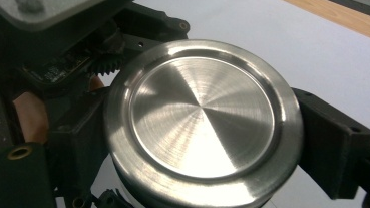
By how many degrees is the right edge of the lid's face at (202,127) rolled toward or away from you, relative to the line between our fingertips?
1 deg away
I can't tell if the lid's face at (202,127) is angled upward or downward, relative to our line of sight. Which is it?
up
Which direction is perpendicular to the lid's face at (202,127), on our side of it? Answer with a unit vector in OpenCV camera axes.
x=0.07, y=-0.48, z=-0.87
